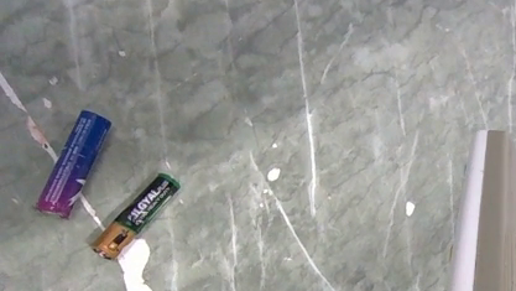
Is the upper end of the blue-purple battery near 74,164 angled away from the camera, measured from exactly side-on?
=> Yes
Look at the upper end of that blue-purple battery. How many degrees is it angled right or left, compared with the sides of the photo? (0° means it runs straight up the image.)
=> Right by 26 degrees
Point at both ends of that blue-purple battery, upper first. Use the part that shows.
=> 98,115 and 50,214
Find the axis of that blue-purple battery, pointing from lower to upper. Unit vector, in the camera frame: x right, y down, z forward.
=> x=0.34, y=-0.87, z=0.35
